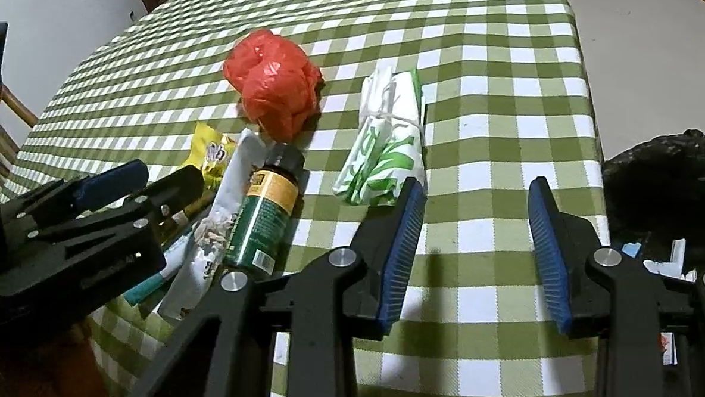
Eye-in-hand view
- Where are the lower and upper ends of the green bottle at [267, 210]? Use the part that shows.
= [247, 277] and [292, 145]
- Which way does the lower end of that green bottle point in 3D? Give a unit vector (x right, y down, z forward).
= x=-0.22, y=0.85, z=-0.47
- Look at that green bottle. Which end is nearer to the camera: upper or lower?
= lower
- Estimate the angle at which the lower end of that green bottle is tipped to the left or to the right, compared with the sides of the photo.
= left by 19°
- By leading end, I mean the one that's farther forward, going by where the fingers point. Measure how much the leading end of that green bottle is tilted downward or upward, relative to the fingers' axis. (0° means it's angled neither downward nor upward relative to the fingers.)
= up by 29°
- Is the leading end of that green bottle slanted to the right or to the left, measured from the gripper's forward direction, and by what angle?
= right by 1°
